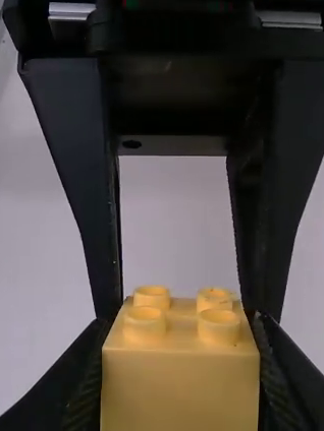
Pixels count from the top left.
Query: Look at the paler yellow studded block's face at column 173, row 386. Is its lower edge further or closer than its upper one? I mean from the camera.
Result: Further
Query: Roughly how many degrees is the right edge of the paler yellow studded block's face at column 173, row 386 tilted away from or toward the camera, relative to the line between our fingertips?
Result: Toward by 1°
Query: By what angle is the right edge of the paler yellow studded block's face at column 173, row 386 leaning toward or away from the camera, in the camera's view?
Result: Toward by 2°
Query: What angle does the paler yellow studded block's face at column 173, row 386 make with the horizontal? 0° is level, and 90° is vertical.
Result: 39°
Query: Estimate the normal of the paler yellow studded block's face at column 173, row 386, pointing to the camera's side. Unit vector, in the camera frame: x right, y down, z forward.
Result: (-0.06, 0.14, -0.99)
